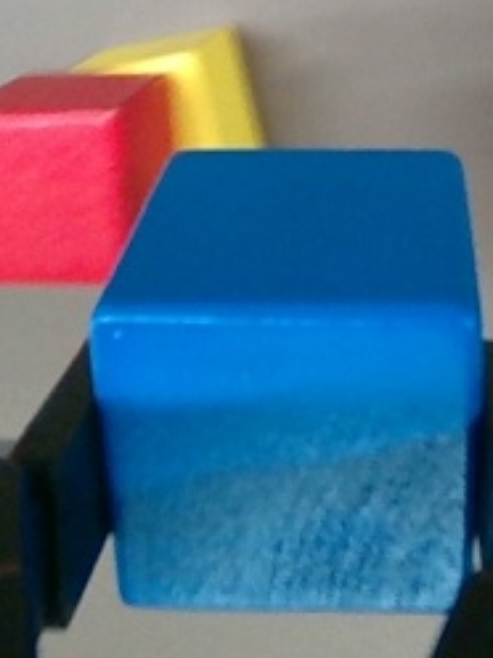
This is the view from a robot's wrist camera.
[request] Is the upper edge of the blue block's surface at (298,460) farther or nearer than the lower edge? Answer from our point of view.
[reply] Nearer.
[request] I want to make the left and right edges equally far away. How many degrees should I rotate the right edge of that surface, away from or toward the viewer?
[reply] Turn it 8 deg away from the viewer.
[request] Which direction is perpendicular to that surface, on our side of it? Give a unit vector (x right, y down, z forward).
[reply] [-0.16, 0.44, -0.88]
